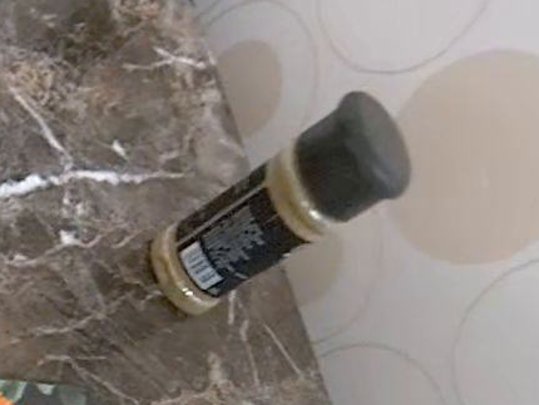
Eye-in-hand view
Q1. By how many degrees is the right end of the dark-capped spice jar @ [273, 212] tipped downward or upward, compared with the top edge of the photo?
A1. up by 35°

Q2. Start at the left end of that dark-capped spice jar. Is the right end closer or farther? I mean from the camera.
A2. closer

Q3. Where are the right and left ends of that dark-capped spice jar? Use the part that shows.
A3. [397, 125] and [161, 290]

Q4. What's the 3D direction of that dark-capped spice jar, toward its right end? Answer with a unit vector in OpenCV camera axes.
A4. (0.75, -0.49, -0.44)

